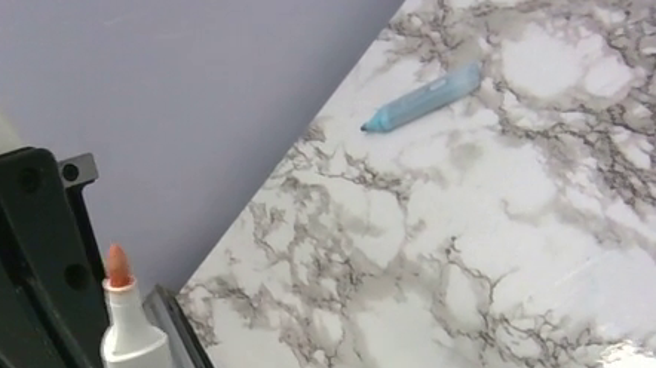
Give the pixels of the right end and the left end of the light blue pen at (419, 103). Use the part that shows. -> (482, 72) and (362, 131)
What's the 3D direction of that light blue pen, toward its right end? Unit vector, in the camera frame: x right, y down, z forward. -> x=0.80, y=-0.33, z=-0.51
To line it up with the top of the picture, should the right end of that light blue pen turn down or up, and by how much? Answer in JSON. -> {"turn": "down", "degrees": 26}
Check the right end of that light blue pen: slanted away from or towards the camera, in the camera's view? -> Towards
